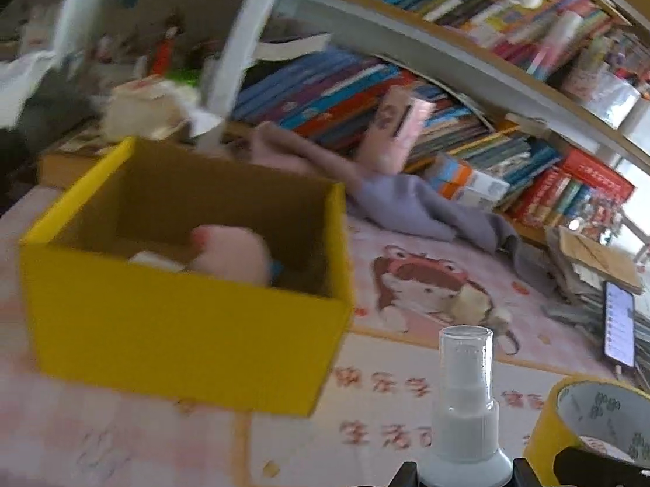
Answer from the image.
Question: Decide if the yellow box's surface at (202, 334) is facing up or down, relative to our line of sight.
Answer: down

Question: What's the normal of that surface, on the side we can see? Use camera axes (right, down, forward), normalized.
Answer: (0.03, 0.50, -0.86)

